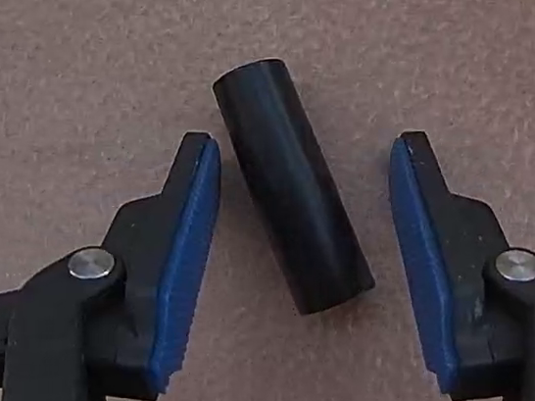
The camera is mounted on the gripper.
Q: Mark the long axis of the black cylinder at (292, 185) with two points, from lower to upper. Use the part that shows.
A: (341, 303) and (245, 64)
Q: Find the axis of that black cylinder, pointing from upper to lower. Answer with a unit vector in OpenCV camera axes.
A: x=0.36, y=0.93, z=-0.04
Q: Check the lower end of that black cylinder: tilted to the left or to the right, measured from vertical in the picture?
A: right
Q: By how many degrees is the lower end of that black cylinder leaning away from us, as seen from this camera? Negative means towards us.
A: -3
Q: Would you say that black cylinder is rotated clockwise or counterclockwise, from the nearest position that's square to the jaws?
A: CCW
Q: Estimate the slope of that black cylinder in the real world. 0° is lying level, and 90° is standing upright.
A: 1 degree
